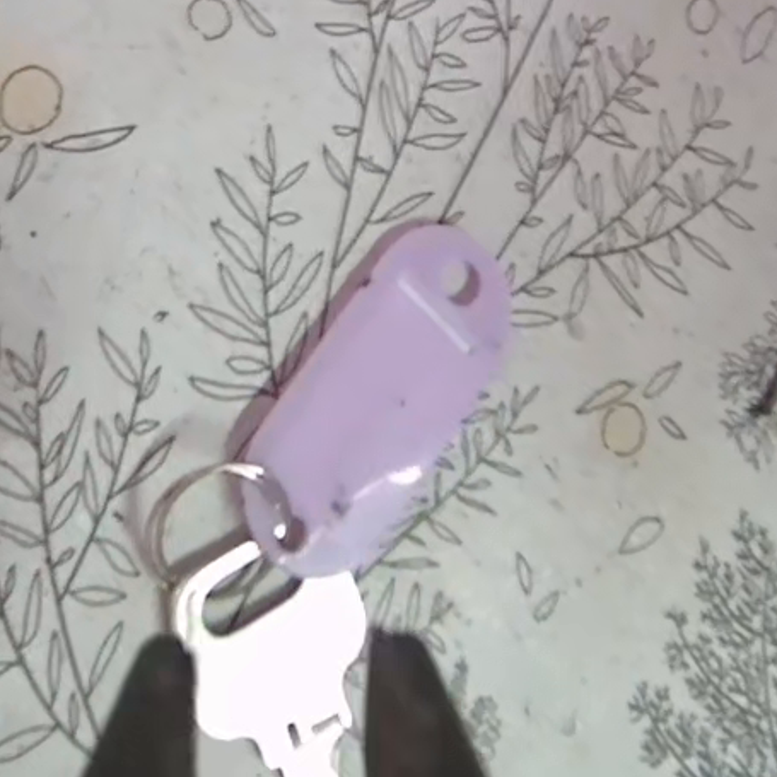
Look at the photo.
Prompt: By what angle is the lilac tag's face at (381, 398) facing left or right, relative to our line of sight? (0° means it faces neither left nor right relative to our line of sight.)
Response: 23 degrees right.

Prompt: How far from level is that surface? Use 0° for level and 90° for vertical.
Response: 2 degrees.

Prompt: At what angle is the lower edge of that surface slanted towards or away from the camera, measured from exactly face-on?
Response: 4 degrees away from the camera.

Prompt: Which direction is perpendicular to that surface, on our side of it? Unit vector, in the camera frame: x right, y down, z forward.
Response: x=0.39, y=0.06, z=-0.92

